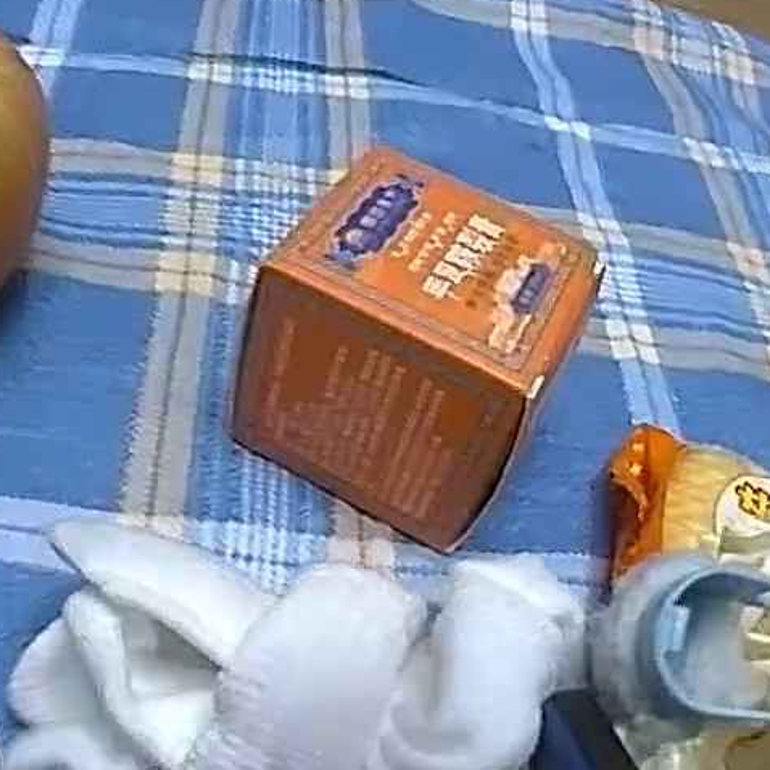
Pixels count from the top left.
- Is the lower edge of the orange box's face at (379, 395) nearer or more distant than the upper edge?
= more distant
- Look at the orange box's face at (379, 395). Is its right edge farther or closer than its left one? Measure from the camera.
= closer
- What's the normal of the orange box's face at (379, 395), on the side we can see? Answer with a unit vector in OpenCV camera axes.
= x=-0.39, y=0.58, z=-0.71
